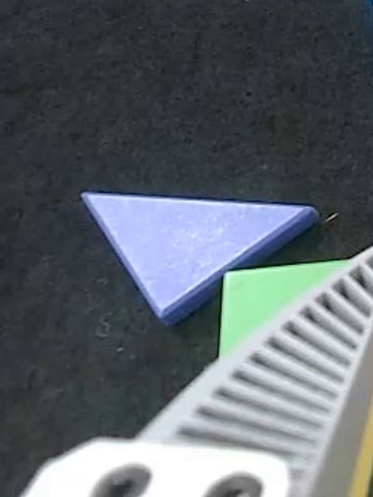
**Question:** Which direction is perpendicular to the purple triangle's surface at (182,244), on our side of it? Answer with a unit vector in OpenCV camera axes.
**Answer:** x=-0.33, y=-0.36, z=-0.87

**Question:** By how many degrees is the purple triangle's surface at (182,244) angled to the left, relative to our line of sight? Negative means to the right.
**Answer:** 21

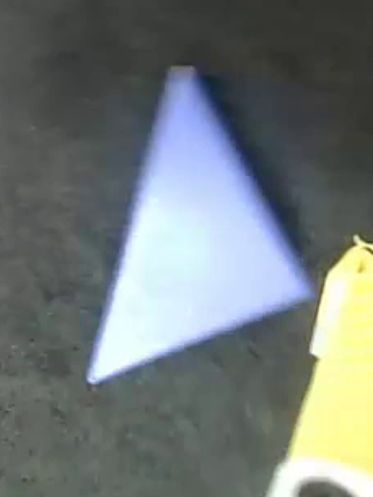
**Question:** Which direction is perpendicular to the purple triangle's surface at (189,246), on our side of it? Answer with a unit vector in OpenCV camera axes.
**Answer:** x=-0.10, y=0.36, z=-0.93

